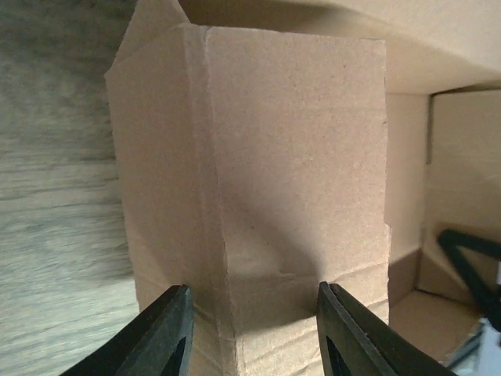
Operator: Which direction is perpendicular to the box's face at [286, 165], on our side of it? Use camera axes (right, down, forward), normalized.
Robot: x=0.51, y=0.13, z=-0.85
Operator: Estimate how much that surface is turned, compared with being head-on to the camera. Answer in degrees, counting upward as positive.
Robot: -5
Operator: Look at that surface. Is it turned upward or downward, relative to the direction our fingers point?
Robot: upward
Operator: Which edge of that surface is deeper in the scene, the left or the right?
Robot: the right edge
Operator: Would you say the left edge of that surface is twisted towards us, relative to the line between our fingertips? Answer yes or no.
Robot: yes
